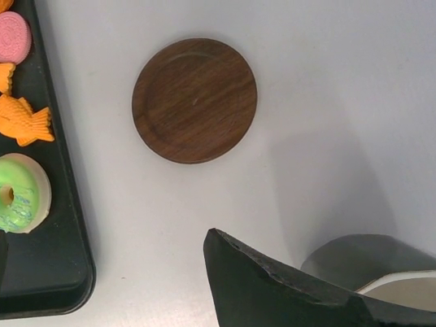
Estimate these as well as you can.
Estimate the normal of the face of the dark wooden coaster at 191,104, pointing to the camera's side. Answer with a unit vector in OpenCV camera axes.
[-0.08, 0.01, -1.00]
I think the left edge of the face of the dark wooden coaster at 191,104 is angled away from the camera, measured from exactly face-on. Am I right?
yep
